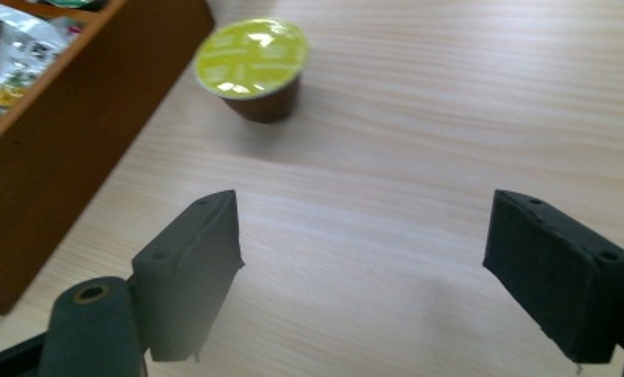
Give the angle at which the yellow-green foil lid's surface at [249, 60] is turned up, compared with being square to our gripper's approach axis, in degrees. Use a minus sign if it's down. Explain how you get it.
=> Normal (right, down, forward): x=-0.12, y=-0.43, z=-0.90
Fingers: x=0.05, y=-0.31, z=0.95
Result: 43
